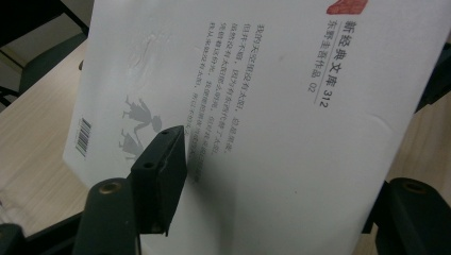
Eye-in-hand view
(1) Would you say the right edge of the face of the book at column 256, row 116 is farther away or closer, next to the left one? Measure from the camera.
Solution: Closer
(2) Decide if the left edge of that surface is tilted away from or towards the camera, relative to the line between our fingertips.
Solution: Away
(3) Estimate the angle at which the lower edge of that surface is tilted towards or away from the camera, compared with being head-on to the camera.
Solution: 5° towards
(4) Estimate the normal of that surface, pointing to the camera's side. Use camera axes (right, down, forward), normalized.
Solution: [-0.55, -0.04, -0.84]
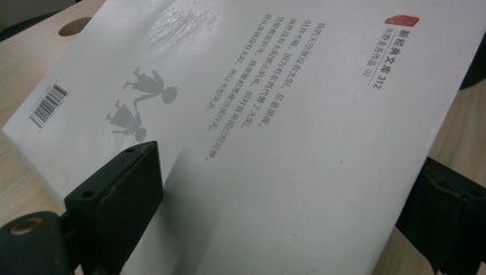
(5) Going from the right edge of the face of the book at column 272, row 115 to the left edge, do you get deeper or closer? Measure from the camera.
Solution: Deeper
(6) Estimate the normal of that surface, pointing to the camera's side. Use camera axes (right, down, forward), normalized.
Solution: [-0.32, -0.34, -0.88]
